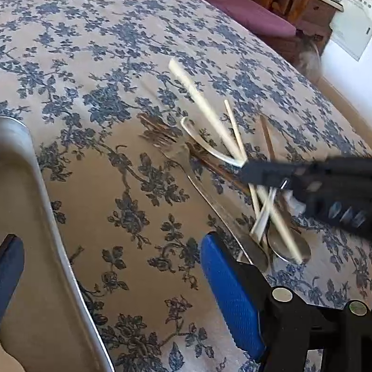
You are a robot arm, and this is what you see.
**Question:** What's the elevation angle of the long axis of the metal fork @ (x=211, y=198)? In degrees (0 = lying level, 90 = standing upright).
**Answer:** 0 degrees

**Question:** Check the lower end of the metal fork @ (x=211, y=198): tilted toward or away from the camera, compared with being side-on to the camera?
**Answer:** toward

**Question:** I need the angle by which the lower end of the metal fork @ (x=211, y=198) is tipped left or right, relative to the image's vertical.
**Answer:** right by 38 degrees

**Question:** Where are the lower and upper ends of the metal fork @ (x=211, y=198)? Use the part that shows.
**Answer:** (x=265, y=270) and (x=153, y=127)

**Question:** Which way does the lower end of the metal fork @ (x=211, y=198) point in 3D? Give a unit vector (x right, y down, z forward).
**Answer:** (0.58, 0.74, -0.32)

